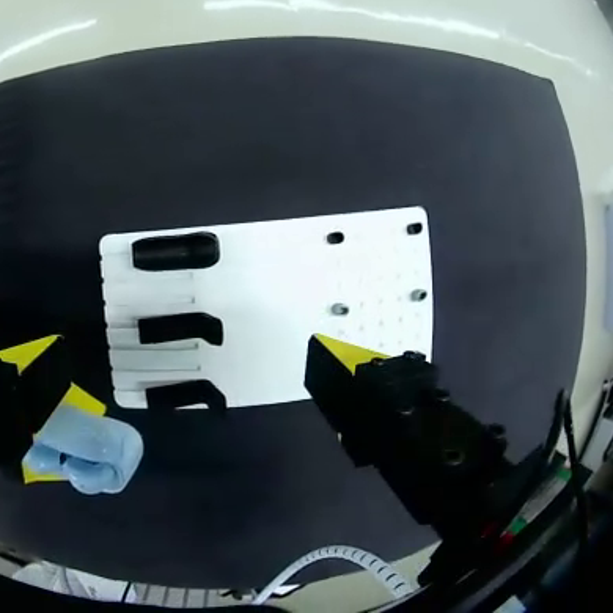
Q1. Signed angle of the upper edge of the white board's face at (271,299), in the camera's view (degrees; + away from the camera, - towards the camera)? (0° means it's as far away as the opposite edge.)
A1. -7

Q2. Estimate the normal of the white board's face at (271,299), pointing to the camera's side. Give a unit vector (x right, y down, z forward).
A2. [0.23, 0.14, -0.96]

